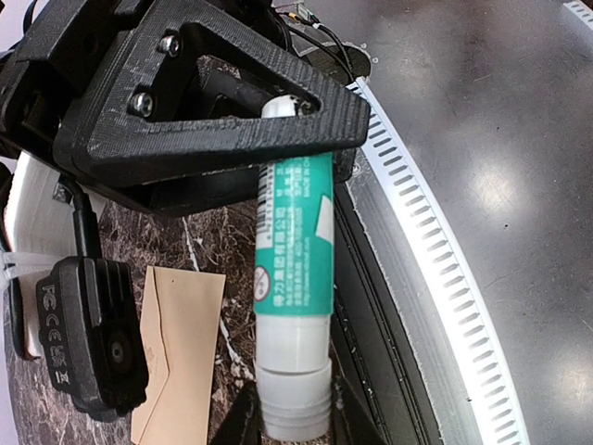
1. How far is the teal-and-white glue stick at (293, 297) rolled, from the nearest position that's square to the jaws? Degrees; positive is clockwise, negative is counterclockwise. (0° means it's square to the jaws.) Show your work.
Ends: upper (295, 153); lower (291, 440)
Axis, lower to upper (right, down, forward): [0.01, -0.98, 0.19]
Fingers: [-0.02, -0.40, 0.92]
Result: 2
